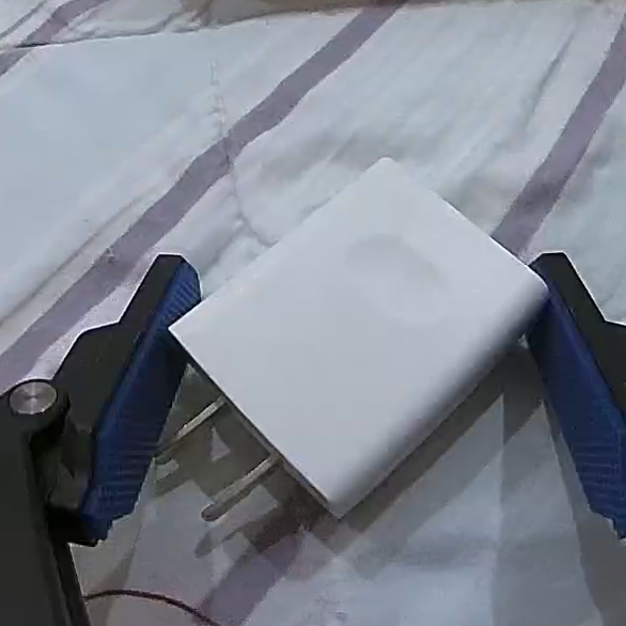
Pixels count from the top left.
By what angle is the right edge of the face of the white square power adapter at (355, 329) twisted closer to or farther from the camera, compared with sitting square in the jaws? 1° farther
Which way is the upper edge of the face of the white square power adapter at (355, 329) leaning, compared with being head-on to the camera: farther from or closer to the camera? Farther
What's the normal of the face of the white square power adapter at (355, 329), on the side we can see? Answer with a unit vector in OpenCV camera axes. [-0.02, -0.39, -0.92]
